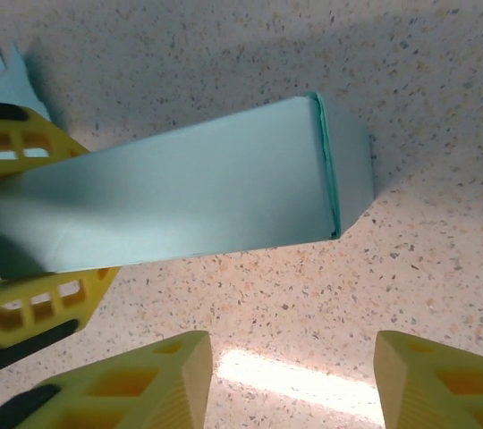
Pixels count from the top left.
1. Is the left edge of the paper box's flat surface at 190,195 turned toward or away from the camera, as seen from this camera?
away from the camera
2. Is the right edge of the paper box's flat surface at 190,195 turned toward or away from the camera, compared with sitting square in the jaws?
toward the camera
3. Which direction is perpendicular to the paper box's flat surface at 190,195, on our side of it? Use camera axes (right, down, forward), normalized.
[-0.44, 0.16, -0.88]
